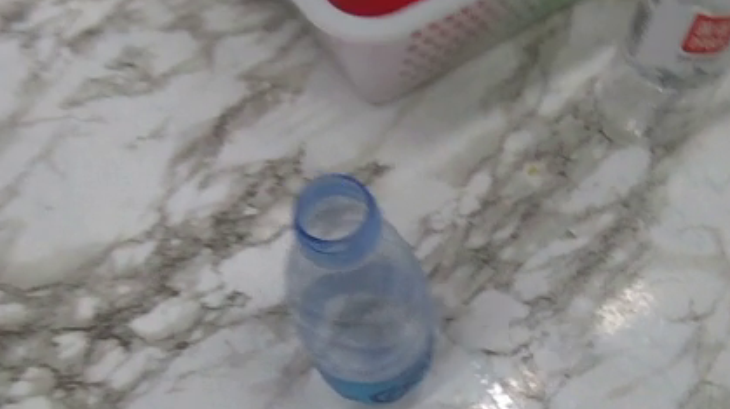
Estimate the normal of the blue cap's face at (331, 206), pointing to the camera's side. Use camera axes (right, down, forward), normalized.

[-0.09, -0.51, -0.86]

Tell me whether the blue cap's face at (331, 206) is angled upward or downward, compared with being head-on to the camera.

upward

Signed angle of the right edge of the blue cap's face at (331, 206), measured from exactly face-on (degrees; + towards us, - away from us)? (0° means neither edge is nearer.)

9

